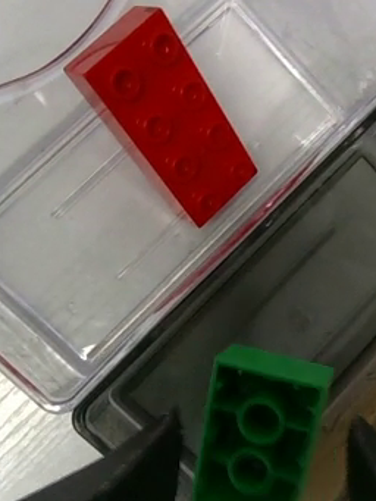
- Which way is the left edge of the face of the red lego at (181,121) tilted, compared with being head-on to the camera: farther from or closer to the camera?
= closer
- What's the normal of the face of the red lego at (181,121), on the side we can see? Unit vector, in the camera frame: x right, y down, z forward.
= (0.40, 0.26, -0.88)
